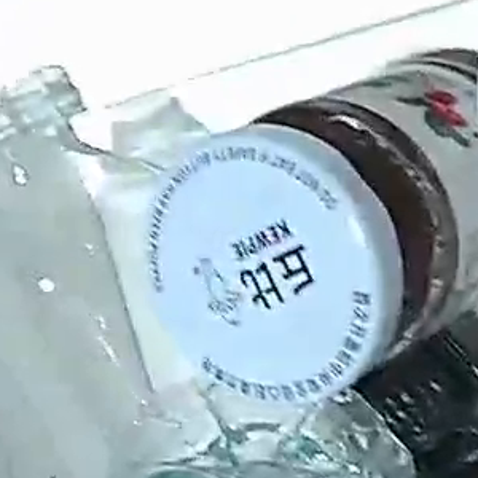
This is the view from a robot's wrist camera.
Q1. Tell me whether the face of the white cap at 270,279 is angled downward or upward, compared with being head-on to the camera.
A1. downward

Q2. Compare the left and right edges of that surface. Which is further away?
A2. the left edge

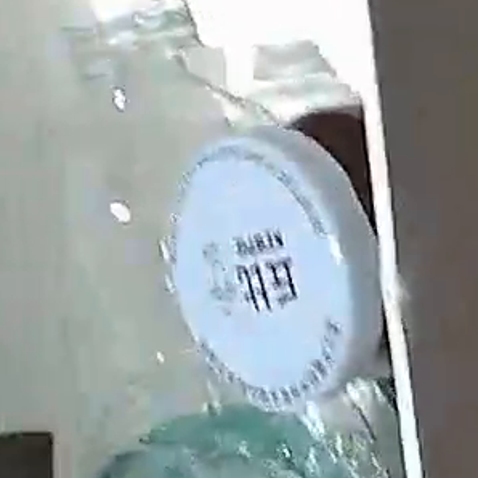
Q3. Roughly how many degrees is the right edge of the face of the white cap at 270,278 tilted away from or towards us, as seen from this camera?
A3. towards us by 51°

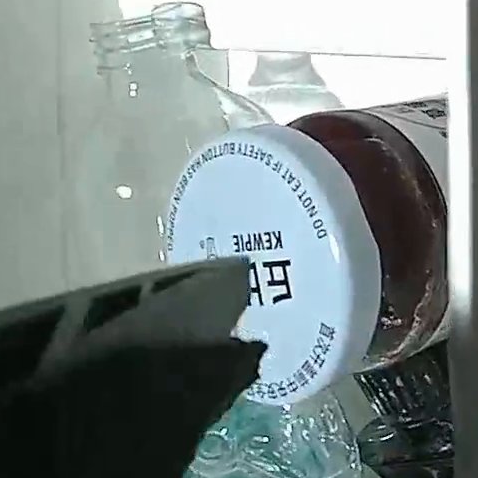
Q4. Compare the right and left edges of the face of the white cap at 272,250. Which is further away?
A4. the left edge

